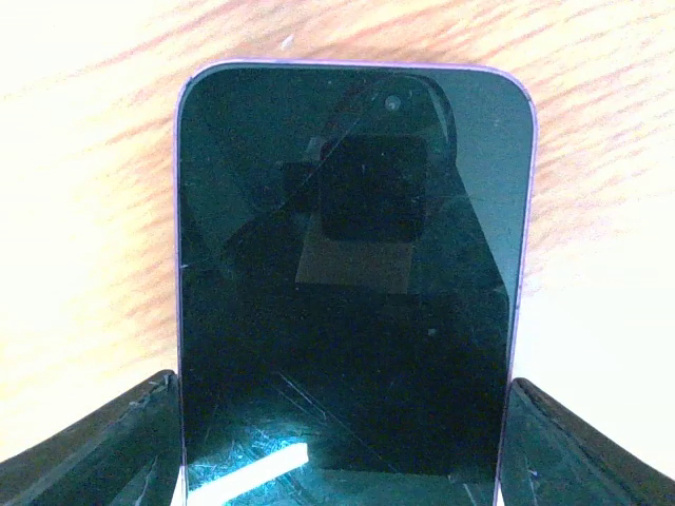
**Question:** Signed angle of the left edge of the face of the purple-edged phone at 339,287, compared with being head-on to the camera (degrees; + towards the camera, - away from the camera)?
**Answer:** -2

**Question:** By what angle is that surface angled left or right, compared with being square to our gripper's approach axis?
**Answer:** left by 1°

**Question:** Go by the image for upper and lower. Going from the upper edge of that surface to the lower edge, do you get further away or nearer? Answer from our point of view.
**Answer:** further away

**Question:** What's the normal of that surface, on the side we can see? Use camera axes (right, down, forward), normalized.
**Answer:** [-0.04, 0.12, -0.99]

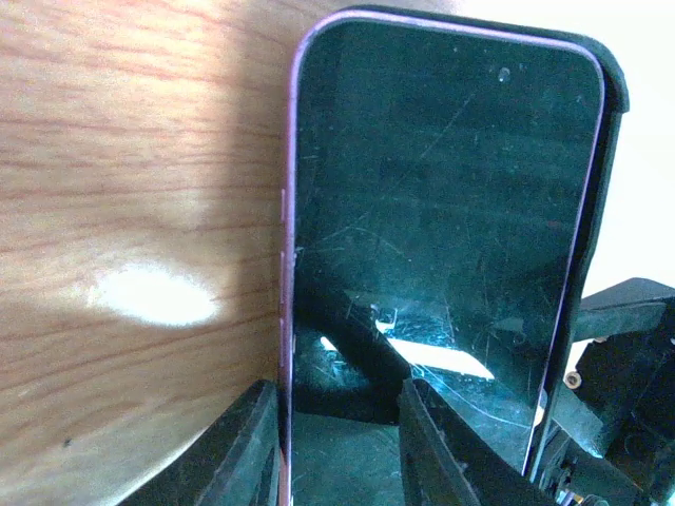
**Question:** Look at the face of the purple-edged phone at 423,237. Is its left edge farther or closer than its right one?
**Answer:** closer

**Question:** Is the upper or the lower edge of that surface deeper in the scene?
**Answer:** lower

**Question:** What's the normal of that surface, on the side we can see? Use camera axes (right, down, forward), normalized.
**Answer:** [0.13, 0.26, -0.96]

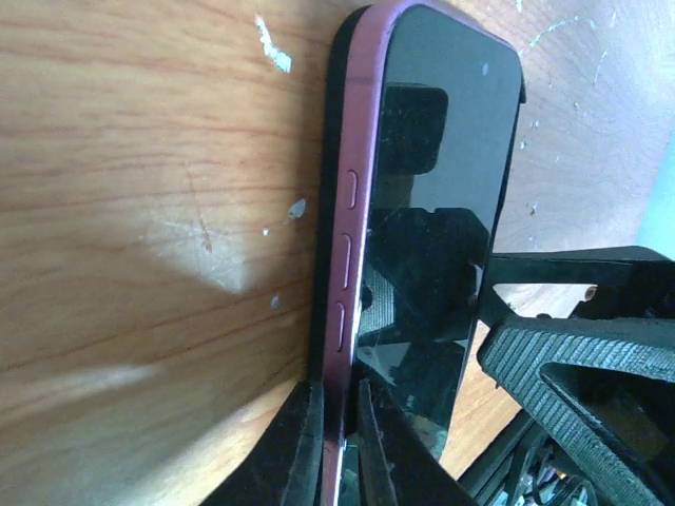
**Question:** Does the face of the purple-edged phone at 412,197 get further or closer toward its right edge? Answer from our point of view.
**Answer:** further

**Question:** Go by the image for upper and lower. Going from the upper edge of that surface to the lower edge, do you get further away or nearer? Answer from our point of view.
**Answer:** further away

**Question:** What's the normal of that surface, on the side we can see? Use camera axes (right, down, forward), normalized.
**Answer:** [0.70, 0.26, -0.66]

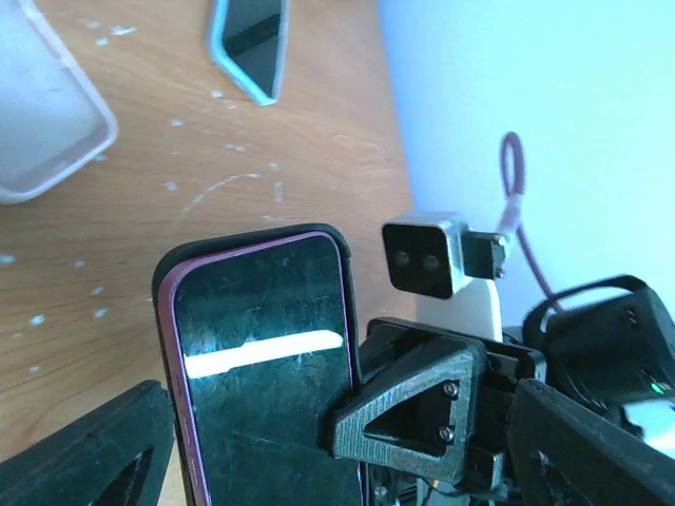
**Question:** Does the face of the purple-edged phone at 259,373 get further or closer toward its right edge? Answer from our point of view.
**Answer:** further

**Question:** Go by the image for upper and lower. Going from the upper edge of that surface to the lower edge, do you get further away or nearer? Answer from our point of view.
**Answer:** further away

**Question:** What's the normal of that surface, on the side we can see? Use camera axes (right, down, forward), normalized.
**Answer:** [0.68, 0.09, -0.73]

